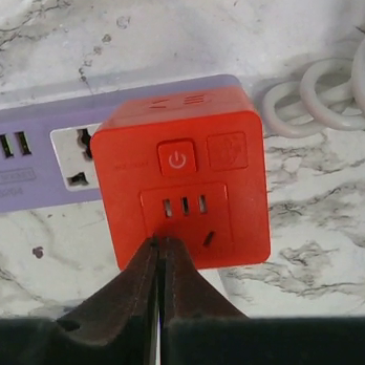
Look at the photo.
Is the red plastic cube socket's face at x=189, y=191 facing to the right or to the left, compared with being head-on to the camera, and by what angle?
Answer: to the left by 2 degrees
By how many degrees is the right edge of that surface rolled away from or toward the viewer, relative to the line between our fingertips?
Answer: toward the viewer by 3 degrees
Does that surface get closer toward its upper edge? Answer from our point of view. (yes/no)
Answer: yes
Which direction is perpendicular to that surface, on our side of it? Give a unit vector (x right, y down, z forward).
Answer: x=-0.05, y=0.33, z=-0.94
